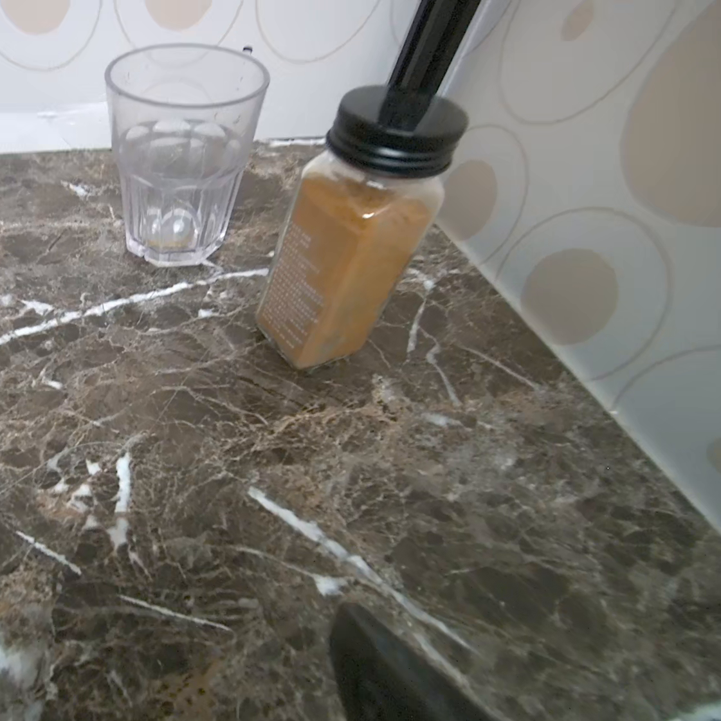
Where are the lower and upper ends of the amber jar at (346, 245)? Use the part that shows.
(293, 366) and (412, 92)
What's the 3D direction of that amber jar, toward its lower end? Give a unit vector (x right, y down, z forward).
x=-0.37, y=0.69, z=0.62
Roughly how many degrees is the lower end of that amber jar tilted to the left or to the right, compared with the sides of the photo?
23° left
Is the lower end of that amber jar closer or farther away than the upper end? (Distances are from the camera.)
farther away
